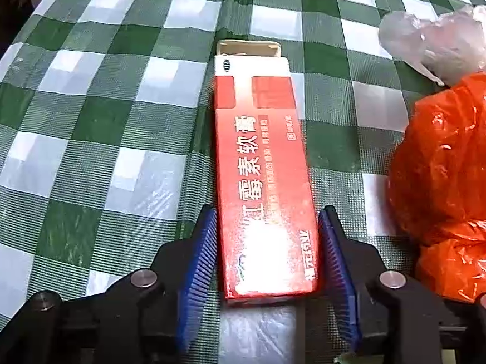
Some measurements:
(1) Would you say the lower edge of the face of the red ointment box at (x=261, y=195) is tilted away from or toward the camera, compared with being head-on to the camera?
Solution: Toward.
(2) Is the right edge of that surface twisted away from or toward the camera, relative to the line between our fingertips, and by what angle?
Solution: Away by 8 deg.
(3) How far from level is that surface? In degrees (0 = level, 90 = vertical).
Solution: 1 deg.
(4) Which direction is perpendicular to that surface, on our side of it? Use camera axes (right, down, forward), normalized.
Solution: x=0.08, y=-0.40, z=-0.91
